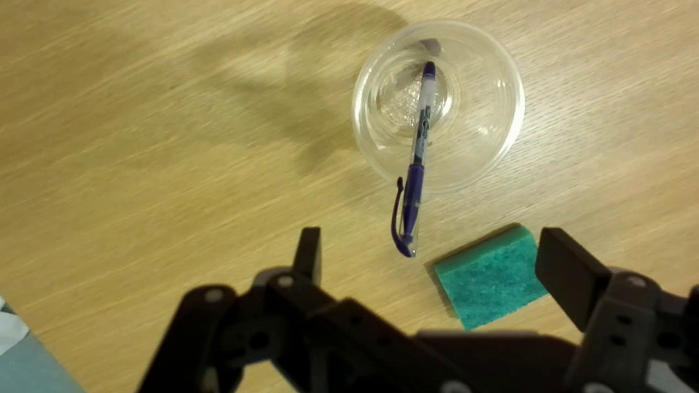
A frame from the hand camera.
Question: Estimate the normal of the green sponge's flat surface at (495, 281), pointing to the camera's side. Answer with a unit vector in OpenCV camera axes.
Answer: [0.05, 0.31, -0.95]

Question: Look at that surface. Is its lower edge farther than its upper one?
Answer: Yes.

